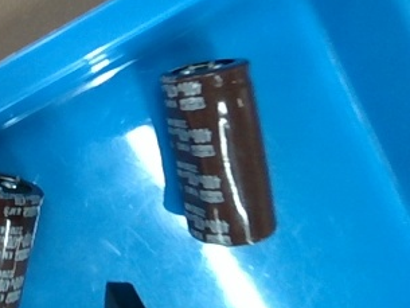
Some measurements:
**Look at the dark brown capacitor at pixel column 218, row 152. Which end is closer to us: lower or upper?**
The upper end

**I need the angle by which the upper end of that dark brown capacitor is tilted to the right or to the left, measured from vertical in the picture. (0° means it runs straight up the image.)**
11 deg to the left

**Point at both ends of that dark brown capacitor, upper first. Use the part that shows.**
column 200, row 63 and column 236, row 245

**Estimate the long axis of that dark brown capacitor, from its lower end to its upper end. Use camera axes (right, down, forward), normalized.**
[-0.17, -0.94, -0.29]

